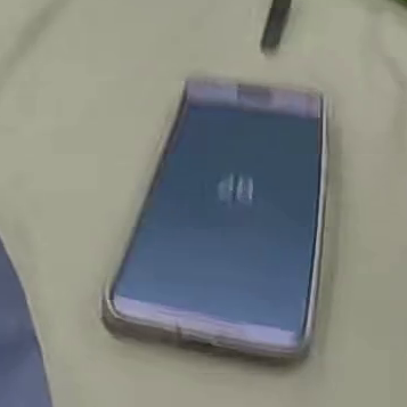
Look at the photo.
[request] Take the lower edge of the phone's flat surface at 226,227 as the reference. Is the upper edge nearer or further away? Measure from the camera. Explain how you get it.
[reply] Normal (right, down, forward): [0.08, -0.73, -0.68]
Result: further away
